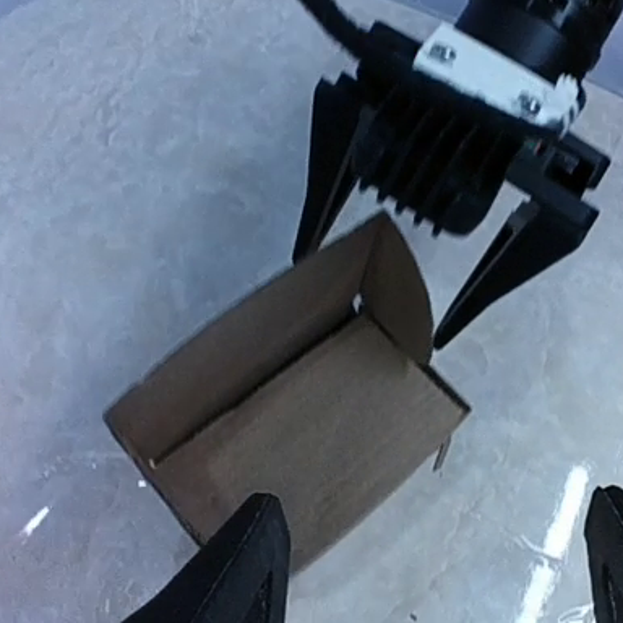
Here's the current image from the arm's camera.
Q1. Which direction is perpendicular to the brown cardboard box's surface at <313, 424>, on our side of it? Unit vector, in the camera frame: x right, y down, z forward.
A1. (0.03, -0.49, -0.87)

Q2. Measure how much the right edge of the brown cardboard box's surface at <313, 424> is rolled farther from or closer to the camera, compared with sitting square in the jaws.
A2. Farther by 12°

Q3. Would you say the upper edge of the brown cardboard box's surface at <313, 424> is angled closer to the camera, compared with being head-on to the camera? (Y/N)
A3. N

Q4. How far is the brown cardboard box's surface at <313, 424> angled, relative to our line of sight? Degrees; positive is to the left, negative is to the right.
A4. -1

